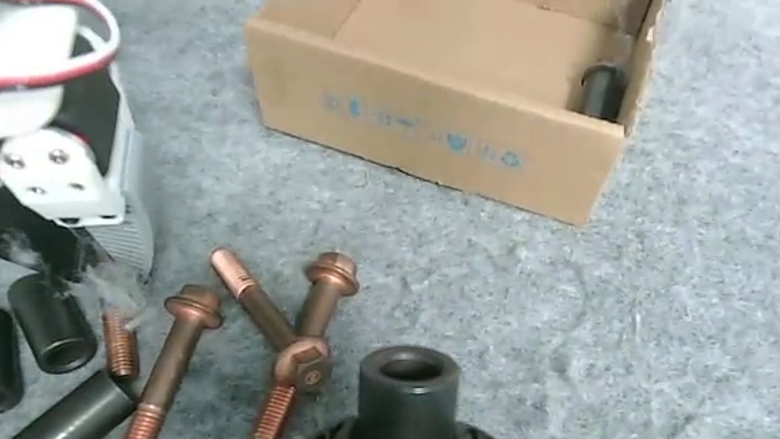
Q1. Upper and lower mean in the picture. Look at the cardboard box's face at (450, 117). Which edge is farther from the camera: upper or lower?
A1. Lower

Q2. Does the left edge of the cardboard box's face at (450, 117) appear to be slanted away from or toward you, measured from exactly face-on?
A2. Away

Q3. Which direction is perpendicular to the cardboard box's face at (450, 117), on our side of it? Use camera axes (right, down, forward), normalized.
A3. x=-0.38, y=0.69, z=-0.61

